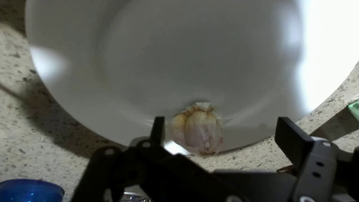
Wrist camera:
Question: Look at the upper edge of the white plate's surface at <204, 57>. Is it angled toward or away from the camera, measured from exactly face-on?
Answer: Toward the camera

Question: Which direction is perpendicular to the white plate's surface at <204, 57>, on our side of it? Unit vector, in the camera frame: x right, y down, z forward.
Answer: (0.06, 0.74, -0.67)

